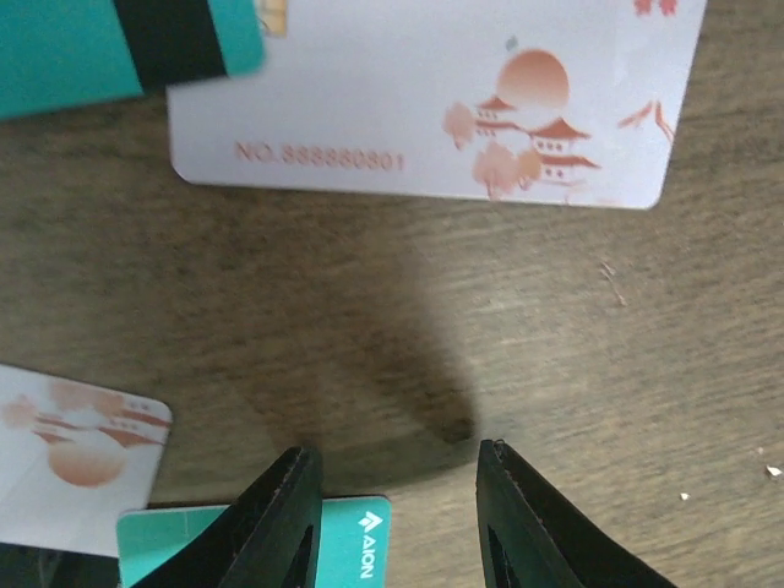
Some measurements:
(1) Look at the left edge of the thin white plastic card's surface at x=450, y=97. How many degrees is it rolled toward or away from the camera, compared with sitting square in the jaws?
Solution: toward the camera by 10 deg
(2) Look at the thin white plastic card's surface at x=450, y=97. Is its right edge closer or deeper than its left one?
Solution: deeper
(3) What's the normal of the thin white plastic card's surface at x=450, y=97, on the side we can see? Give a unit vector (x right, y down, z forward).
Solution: (0.17, 0.31, -0.93)
